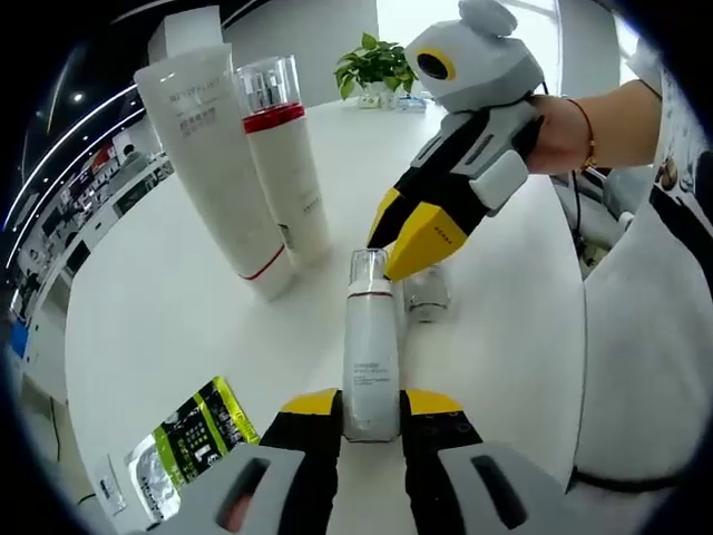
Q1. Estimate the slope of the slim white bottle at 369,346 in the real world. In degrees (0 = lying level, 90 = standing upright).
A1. 4 deg.

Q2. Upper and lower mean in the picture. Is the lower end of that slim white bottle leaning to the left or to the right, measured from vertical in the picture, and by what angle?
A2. 1 deg right.

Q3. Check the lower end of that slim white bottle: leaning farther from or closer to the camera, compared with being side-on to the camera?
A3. Closer.

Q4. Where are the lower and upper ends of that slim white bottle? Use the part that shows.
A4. 371,442 and 368,249

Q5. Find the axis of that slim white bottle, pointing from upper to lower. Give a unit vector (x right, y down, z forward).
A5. [-0.02, 0.77, -0.64]

